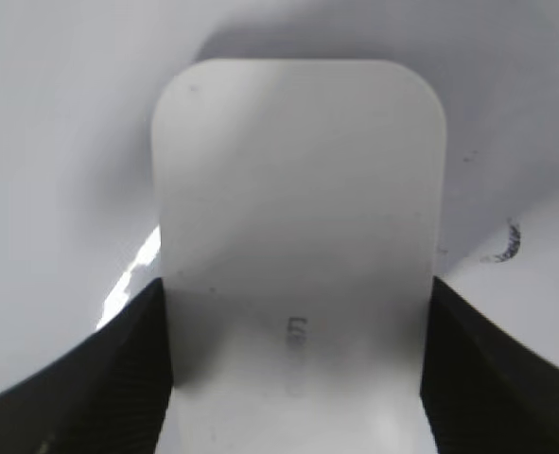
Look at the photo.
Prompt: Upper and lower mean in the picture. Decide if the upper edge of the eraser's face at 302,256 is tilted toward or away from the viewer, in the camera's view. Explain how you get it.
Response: Normal (right, down, forward): x=-0.07, y=0.28, z=-0.96
Result: Toward

